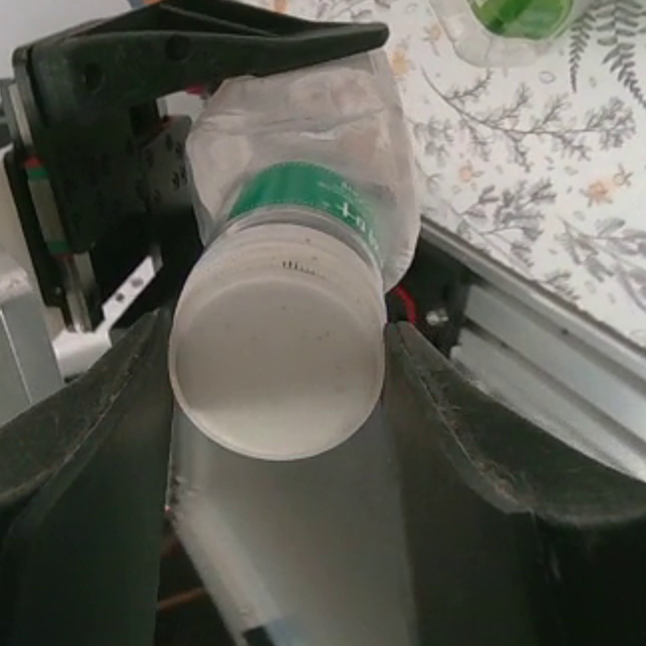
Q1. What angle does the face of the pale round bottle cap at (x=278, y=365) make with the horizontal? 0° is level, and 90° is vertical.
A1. 59 degrees

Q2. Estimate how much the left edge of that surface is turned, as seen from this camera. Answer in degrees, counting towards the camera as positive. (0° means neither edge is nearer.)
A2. -3

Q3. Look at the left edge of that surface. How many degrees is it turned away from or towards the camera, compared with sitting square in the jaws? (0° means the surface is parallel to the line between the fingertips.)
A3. 2 degrees away from the camera

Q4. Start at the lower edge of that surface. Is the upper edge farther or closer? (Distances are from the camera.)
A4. closer

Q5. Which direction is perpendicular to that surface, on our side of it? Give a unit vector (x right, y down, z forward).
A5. [0.00, 0.46, -0.89]

